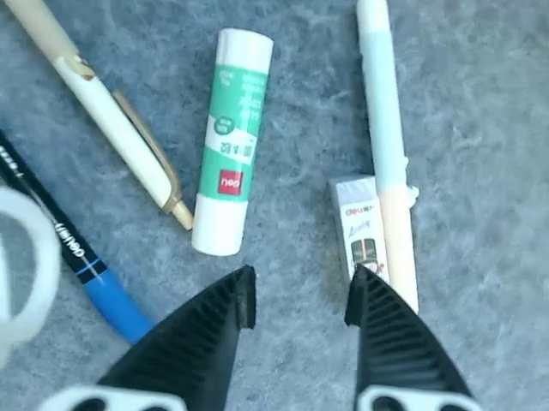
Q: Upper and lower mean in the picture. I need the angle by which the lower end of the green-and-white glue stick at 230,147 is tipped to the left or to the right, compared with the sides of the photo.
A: 8 degrees left.
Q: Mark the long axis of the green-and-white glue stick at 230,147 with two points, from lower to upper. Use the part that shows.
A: 215,255 and 247,30
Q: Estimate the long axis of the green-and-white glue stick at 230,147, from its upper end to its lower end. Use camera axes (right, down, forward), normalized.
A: x=-0.17, y=0.96, z=0.22
